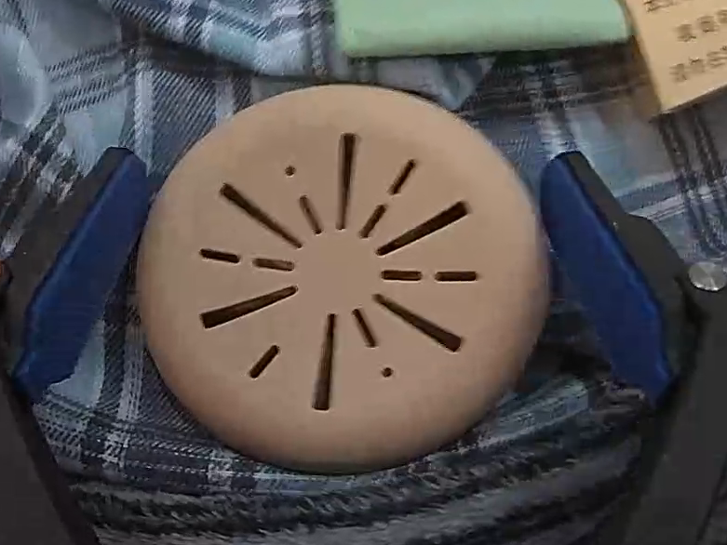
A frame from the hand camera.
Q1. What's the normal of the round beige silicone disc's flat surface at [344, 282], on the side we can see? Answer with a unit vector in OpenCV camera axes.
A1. (-0.01, -0.12, -0.99)

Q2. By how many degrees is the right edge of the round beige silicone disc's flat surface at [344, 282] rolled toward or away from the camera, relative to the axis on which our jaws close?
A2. Toward by 4 degrees.

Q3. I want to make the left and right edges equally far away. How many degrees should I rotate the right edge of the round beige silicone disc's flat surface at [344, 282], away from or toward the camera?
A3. Turn it away from the camera by 2 degrees.

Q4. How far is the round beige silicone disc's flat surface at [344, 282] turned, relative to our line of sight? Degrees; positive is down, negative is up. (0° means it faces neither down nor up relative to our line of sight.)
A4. -6

